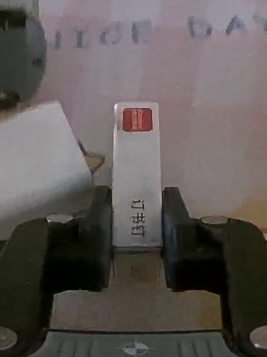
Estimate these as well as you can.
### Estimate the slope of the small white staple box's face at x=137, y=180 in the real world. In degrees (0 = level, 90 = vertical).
4 degrees

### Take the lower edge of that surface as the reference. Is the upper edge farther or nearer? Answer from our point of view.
farther

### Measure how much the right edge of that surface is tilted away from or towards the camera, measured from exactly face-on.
1 degree away from the camera

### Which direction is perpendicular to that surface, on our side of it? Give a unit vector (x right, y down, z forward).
(0.00, -0.54, -0.84)

